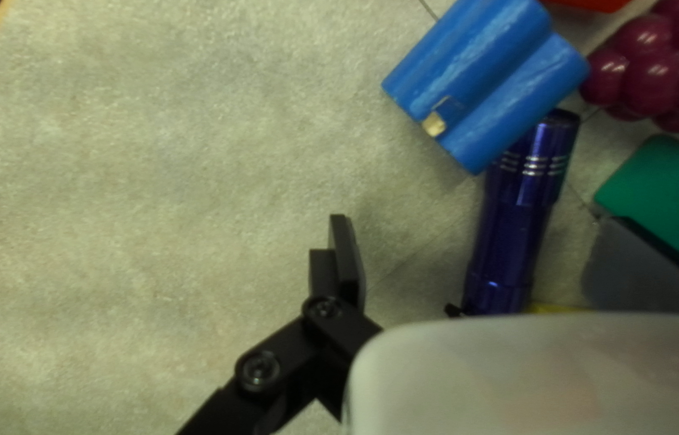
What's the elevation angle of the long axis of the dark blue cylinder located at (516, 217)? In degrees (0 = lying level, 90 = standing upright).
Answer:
3 degrees
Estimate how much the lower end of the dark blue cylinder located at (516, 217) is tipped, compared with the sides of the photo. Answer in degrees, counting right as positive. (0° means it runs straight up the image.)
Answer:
-18
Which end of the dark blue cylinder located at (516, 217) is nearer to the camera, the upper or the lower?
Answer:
The upper end
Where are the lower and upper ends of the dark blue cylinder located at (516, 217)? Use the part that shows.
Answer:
(483, 320) and (552, 108)
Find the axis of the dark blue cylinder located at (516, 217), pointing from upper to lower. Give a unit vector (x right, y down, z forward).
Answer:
(-0.07, 0.86, 0.50)
